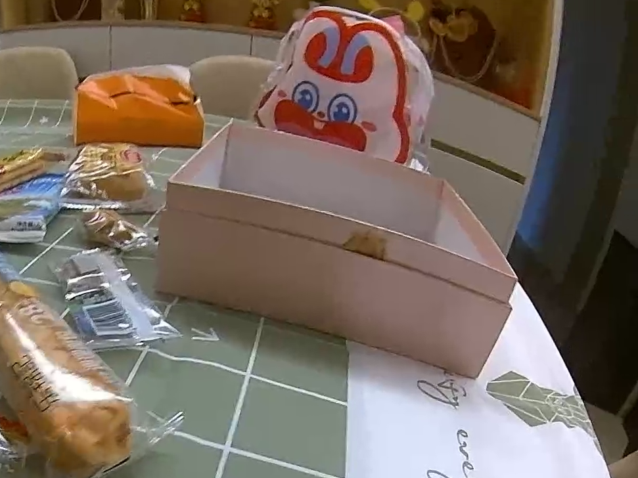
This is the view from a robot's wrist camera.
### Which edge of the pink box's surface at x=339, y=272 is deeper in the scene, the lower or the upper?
the lower edge

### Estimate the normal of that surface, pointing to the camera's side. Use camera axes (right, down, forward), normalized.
[-0.02, 0.29, -0.96]

